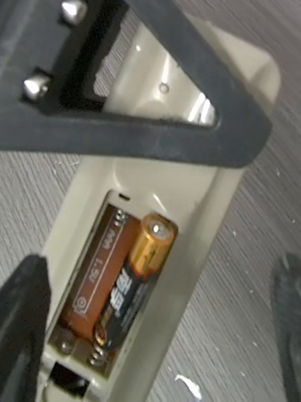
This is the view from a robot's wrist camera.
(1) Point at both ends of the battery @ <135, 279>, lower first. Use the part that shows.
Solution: <102, 349> and <164, 218>
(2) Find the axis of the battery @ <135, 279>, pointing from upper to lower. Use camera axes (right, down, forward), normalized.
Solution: [-0.42, 0.80, 0.42]
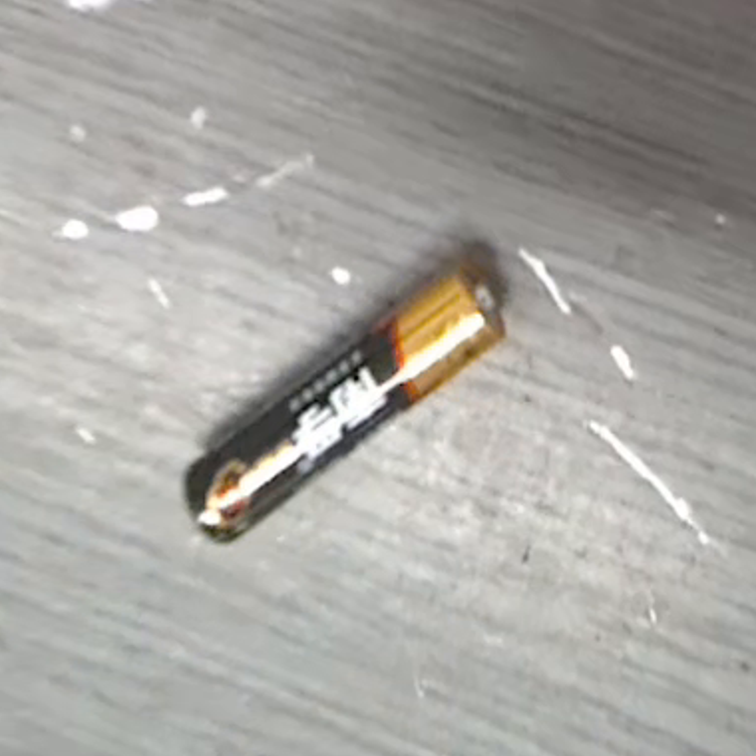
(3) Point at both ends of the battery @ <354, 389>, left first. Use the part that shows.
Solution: <191, 515> and <505, 273>
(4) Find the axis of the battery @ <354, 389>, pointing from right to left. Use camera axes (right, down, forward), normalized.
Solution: [-0.79, 0.54, 0.29]
